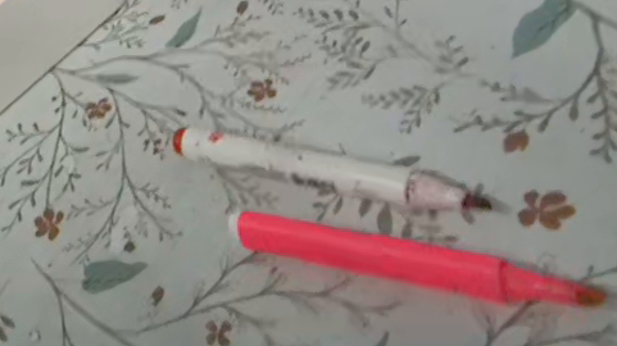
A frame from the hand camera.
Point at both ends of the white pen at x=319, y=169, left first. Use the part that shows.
x=172, y=138 and x=493, y=205
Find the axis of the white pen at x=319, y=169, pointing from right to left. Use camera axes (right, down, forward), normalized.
[-0.89, -0.14, 0.44]
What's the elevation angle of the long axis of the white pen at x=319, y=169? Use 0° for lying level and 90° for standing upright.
3 deg
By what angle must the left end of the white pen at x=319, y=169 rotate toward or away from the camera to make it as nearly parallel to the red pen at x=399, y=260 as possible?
turn it 1 deg toward the camera
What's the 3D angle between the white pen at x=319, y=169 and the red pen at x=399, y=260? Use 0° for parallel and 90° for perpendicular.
4 deg
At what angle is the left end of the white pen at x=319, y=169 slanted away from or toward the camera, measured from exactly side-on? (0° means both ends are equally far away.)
26 deg away from the camera
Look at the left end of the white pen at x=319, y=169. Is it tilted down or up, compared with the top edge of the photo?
up
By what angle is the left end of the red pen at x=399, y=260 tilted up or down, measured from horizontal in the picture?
11 deg up
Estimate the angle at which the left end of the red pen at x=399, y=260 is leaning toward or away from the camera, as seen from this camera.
22 deg away from the camera
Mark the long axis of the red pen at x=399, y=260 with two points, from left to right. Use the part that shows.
x=231, y=226 and x=606, y=302
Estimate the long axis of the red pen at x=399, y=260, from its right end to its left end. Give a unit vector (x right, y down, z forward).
[-0.90, -0.06, 0.43]
